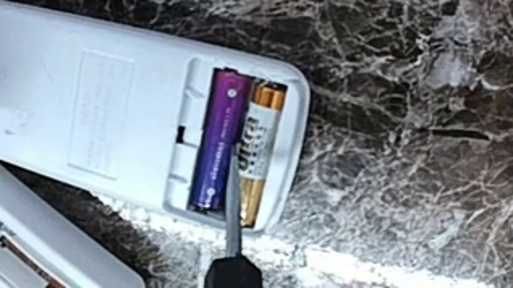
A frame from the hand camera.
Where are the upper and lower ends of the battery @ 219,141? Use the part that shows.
236,70 and 202,211

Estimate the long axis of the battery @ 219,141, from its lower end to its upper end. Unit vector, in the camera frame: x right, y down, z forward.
[0.24, -0.93, -0.27]

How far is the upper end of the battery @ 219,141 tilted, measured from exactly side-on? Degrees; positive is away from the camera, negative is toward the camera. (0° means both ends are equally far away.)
-17

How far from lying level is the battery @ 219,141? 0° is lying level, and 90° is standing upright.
0 degrees

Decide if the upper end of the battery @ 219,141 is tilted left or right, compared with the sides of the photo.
right

